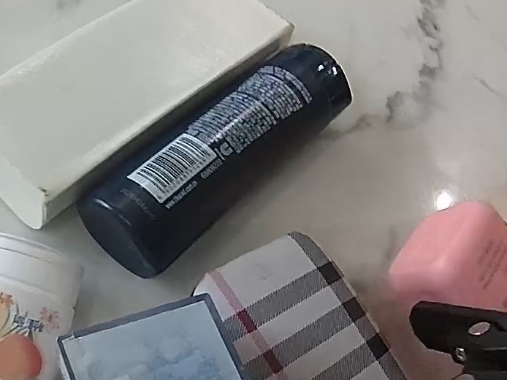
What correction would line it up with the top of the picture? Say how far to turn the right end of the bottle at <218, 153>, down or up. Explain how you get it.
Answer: Ends: right <333, 58>; left <104, 250>
Result: turn it 40° down
